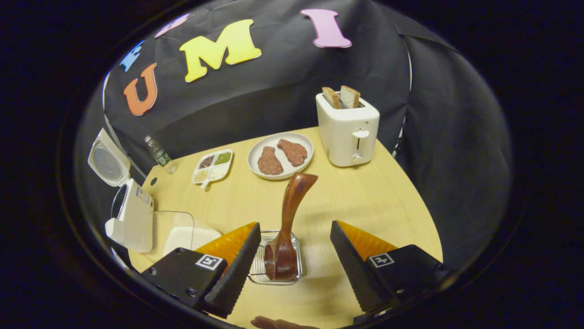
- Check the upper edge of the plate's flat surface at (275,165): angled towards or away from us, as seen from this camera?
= away from us
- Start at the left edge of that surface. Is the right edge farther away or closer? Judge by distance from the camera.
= closer
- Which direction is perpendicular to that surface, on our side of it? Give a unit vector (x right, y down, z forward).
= [-0.18, -0.66, -0.73]
